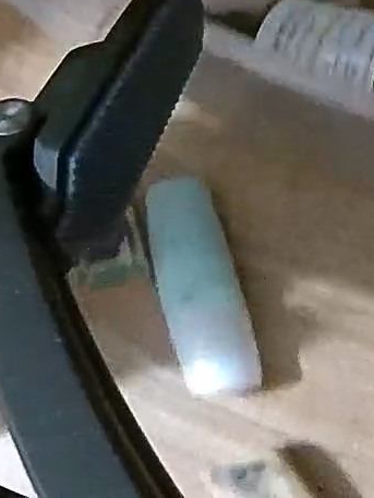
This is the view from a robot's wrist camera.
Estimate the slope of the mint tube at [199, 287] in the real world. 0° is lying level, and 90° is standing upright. 1 degree
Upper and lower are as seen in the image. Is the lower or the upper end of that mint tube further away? the upper end
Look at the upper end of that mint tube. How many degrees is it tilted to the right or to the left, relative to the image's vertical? 15 degrees to the left
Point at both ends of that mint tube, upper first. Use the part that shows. [172, 176] and [232, 395]
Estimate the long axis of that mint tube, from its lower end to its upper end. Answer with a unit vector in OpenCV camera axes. x=-0.17, y=-0.93, z=0.34
